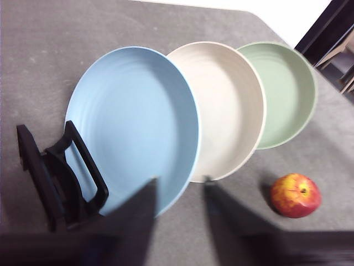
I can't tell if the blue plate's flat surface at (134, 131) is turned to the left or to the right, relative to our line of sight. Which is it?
to the left
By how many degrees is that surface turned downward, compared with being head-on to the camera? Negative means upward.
-5
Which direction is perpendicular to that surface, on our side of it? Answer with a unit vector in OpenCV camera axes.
(-0.42, -0.07, -0.91)
